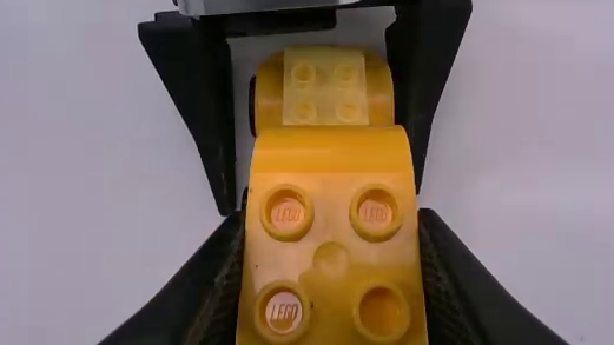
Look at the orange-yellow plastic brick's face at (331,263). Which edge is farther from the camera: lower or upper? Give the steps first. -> Normal (right, down, forward): (-0.06, -0.33, -0.94)
Result: Upper.
